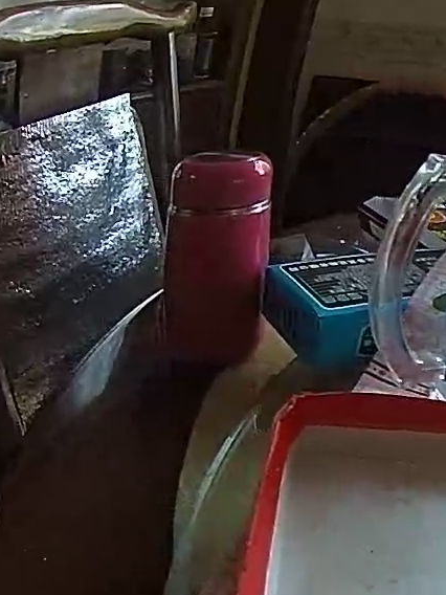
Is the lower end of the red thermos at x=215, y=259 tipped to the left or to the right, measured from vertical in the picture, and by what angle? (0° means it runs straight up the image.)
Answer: Left by 5°
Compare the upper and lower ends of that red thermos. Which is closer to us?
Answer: Upper
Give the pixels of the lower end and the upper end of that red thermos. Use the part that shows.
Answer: x=210, y=368 and x=227, y=152
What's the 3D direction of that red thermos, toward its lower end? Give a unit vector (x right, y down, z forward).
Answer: [-0.01, 0.96, 0.27]
